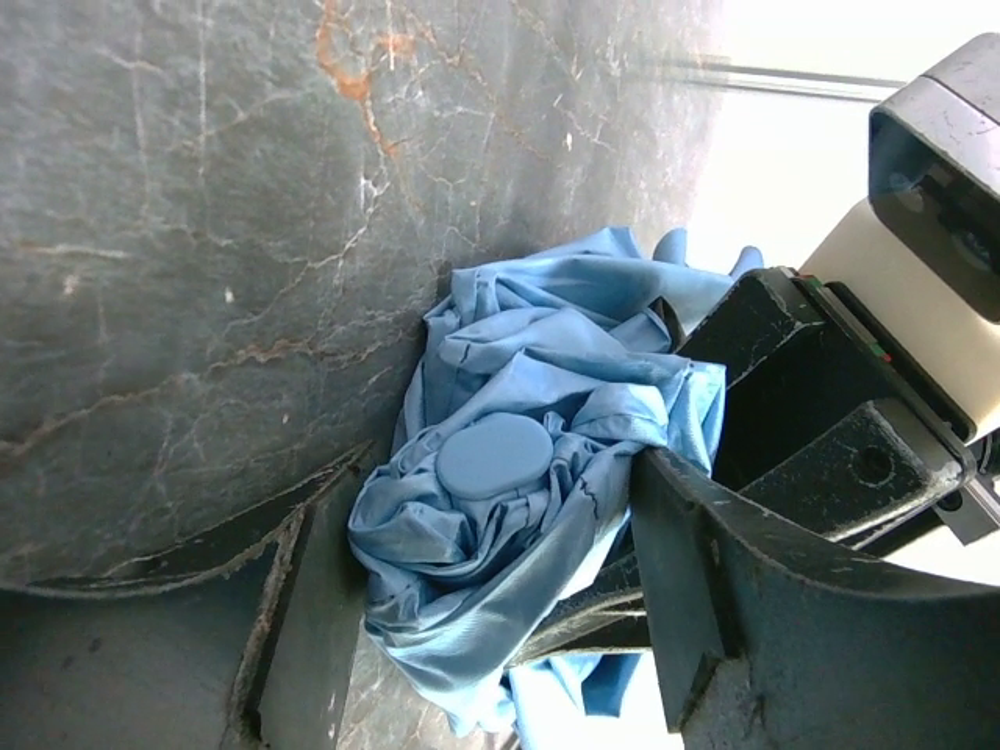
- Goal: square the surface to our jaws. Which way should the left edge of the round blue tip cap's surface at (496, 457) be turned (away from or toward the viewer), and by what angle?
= Turn it away from the viewer by 1°
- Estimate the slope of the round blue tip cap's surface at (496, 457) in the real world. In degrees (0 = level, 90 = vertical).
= 83°
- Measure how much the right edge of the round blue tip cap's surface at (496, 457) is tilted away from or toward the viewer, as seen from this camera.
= 0°
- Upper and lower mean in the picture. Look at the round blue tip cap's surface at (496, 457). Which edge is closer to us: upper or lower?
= Lower
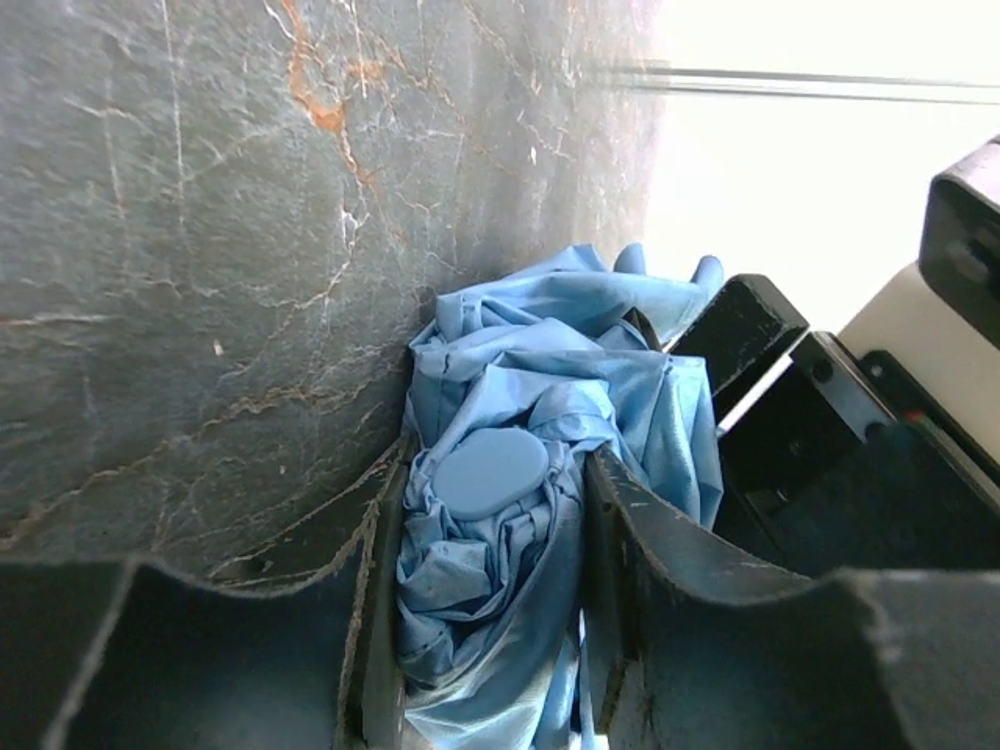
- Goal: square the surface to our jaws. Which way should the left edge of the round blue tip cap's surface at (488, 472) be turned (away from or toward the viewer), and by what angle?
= Turn it toward the viewer by 7°
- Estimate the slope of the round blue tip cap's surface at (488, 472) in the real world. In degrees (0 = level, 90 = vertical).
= 89°
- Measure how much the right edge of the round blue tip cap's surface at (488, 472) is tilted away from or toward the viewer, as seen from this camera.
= Toward by 10°
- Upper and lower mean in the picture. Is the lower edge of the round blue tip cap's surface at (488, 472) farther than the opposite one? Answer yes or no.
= No
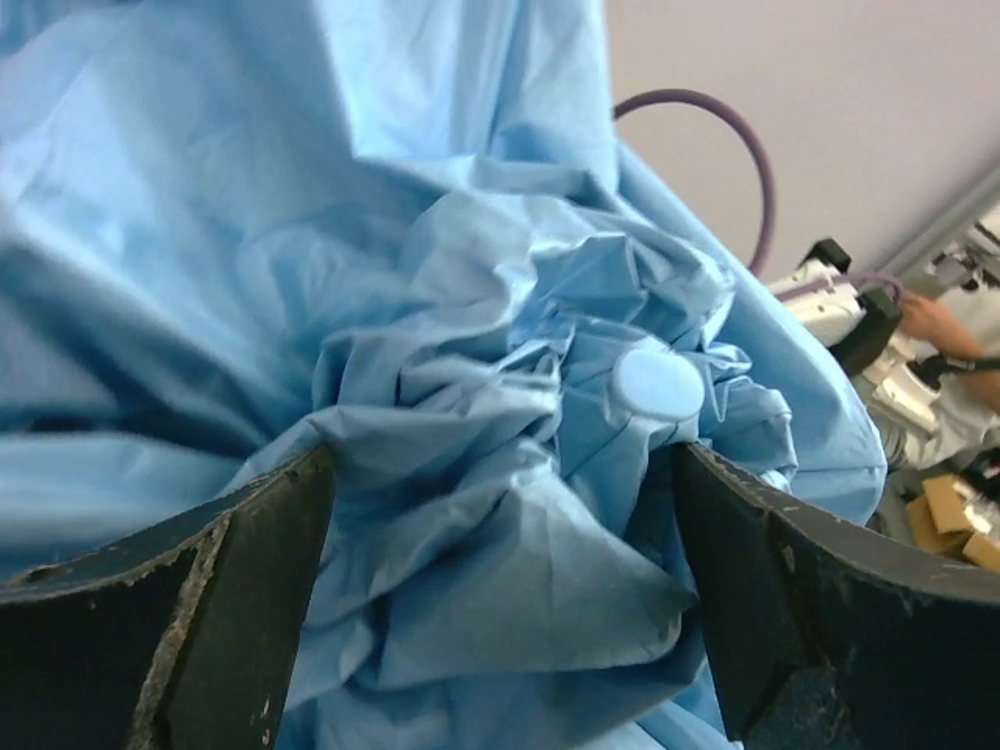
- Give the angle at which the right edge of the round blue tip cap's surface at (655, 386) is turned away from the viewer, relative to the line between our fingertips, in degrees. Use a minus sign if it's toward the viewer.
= 17
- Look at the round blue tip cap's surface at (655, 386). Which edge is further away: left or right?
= Right
